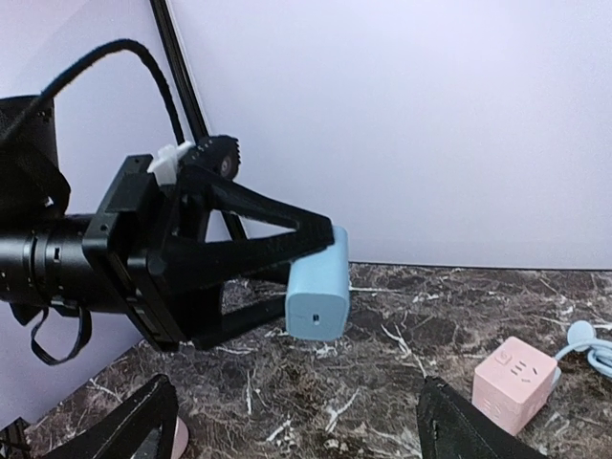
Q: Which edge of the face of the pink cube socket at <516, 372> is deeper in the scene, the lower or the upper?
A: the upper edge
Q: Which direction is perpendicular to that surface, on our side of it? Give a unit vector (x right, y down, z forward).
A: (-0.29, -0.88, -0.37)
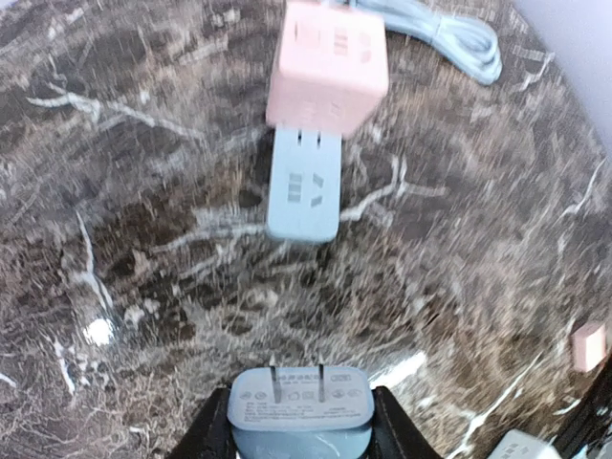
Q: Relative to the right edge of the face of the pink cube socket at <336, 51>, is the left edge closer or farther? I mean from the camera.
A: closer
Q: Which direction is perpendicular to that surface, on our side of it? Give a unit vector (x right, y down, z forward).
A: (0.22, -0.15, -0.96)
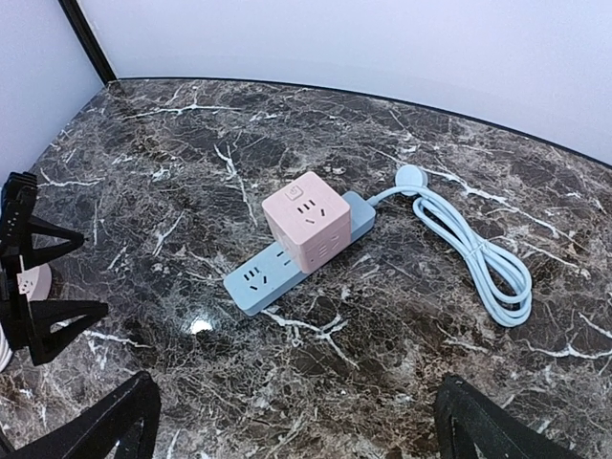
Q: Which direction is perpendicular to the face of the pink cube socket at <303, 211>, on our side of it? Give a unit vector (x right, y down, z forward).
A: (-0.11, -0.51, -0.85)
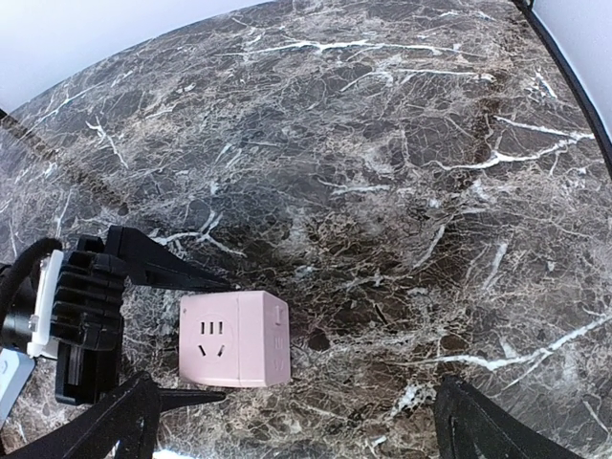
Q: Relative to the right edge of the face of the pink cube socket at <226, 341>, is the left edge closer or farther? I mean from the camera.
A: farther
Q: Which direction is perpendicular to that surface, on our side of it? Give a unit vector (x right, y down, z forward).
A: (-0.22, -0.35, -0.91)
